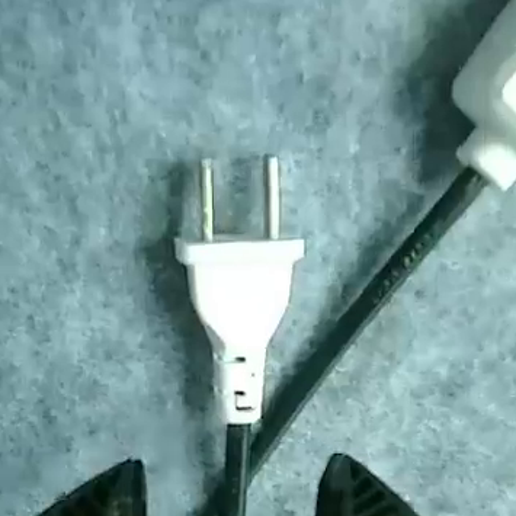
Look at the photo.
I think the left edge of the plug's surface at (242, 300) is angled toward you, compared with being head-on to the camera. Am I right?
Yes
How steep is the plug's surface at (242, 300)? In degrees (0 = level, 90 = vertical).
4 degrees
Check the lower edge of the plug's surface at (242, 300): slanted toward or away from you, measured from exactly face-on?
Away from me
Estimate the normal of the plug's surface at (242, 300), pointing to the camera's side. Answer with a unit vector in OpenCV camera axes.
x=0.16, y=0.28, z=-0.95
